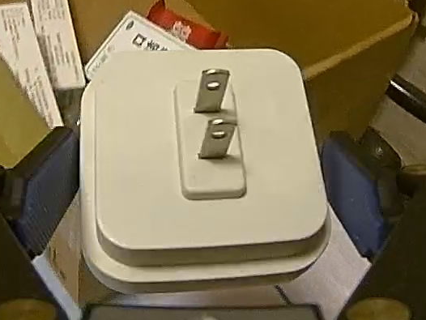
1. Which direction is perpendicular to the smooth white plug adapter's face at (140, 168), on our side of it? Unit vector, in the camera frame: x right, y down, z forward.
(0.11, -0.48, -0.87)
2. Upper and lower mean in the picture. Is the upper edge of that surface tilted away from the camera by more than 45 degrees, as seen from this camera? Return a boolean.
False
